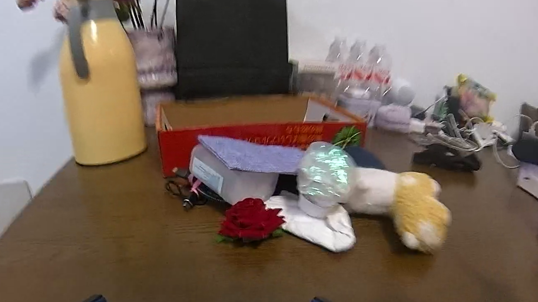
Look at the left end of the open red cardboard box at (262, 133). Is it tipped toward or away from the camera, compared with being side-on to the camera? toward
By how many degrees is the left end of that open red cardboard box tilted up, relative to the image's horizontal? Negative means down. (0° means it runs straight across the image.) -2
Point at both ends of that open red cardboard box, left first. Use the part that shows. (157, 141) and (367, 132)
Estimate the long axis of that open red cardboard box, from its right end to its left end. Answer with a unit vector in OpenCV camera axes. (-0.97, 0.06, -0.25)
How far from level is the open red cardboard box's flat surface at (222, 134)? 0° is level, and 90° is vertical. 89 deg
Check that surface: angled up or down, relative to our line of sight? down
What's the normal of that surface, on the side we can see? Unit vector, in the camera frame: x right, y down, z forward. (0.23, 0.33, -0.92)
